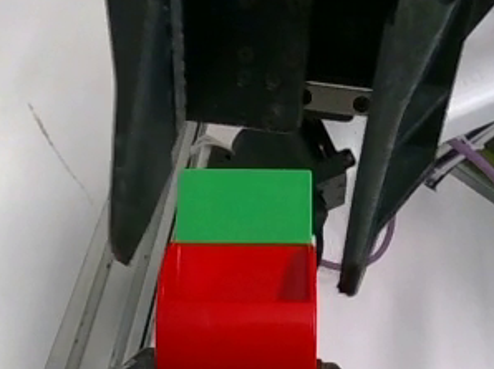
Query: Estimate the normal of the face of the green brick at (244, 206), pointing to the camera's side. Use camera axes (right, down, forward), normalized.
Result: [-0.03, -0.55, -0.83]
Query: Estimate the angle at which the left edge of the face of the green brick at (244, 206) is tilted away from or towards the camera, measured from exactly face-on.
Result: 2° away from the camera
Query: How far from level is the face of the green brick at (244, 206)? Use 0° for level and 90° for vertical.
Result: 36°
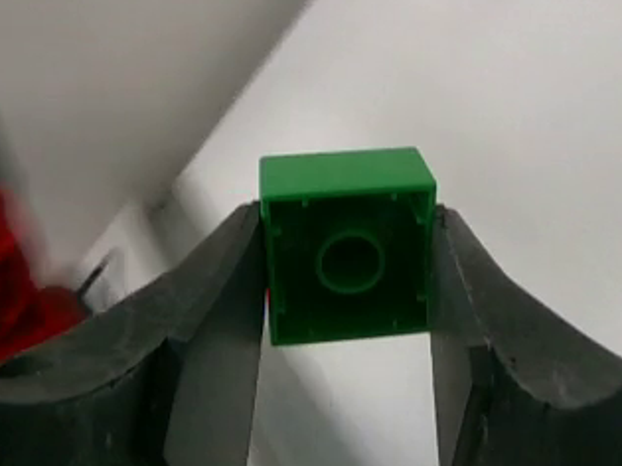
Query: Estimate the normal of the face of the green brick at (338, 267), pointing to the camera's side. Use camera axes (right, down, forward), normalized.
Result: [0.09, 0.48, -0.87]
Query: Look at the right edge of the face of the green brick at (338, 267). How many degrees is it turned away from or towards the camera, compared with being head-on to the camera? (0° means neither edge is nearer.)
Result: 8° away from the camera
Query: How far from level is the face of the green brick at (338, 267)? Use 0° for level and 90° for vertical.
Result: 77°
